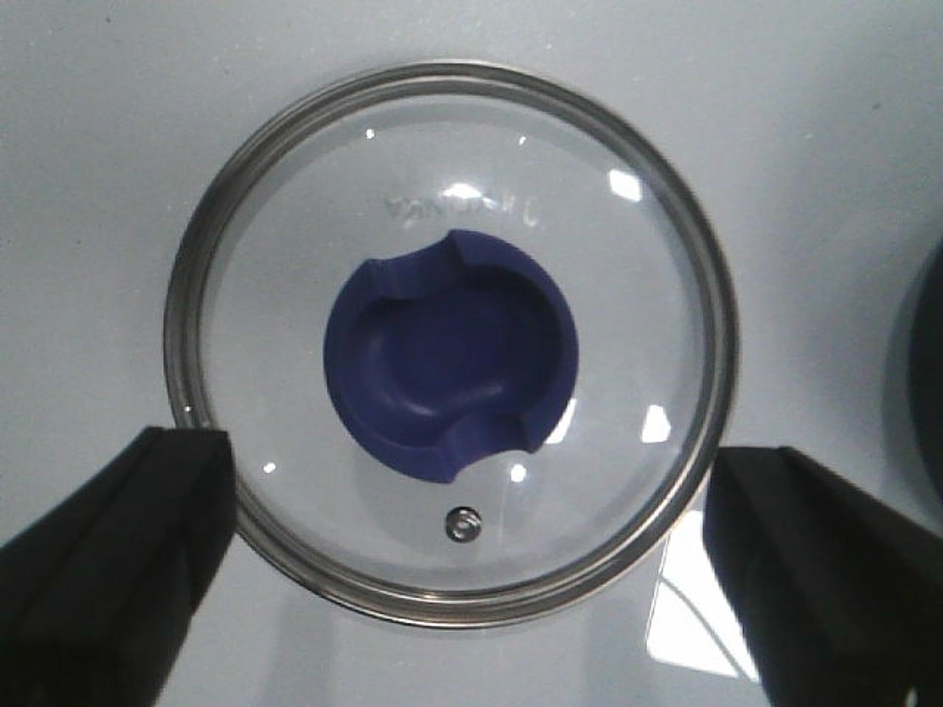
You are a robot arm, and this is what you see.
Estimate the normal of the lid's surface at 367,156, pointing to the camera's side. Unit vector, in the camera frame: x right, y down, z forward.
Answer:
x=0.01, y=0.04, z=-1.00
